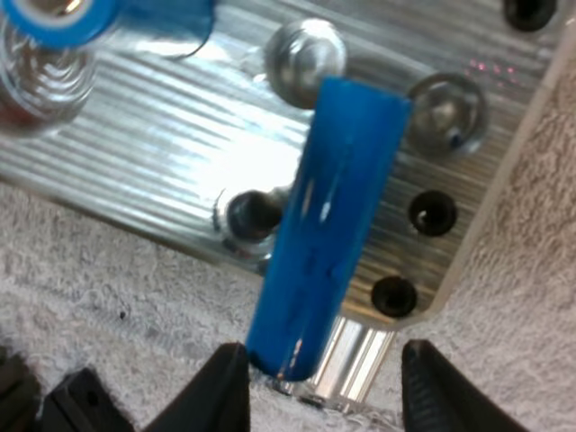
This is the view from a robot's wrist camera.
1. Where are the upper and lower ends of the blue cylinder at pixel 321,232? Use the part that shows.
371,87 and 272,376
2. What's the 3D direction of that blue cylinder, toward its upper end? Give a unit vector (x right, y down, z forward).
x=0.29, y=-0.91, z=-0.30
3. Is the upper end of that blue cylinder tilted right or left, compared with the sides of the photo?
right
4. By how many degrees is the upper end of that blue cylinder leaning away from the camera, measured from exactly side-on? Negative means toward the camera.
-19
